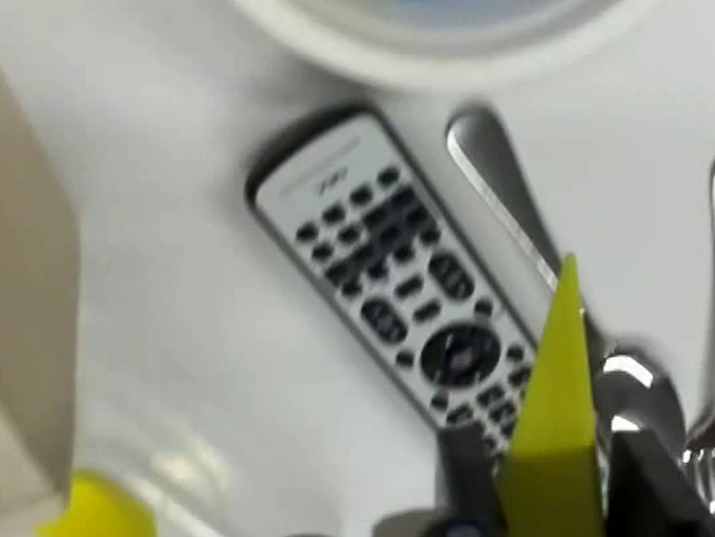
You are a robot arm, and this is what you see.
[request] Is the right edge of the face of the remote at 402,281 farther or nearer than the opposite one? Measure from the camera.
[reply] farther
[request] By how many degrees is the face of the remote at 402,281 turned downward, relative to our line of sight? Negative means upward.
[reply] 28
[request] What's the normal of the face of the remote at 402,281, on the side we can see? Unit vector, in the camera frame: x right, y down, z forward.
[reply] x=0.21, y=0.44, z=-0.87
